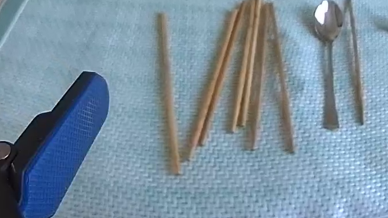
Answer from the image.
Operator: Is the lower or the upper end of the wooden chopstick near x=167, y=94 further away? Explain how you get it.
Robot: Ends: lower x=176, y=175; upper x=162, y=12
Axis, upper to lower (right, down, forward): (0.11, 0.80, -0.59)
Result: Upper
